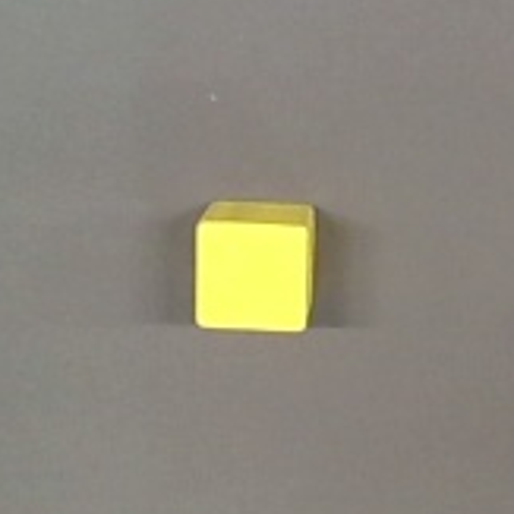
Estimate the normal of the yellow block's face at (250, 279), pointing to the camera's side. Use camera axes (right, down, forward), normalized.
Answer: x=-0.12, y=0.22, z=-0.97
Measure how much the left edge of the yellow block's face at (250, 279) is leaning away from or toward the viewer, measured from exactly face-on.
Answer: Away by 7 degrees.
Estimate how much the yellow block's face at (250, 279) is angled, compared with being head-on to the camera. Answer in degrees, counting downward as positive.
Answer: 14
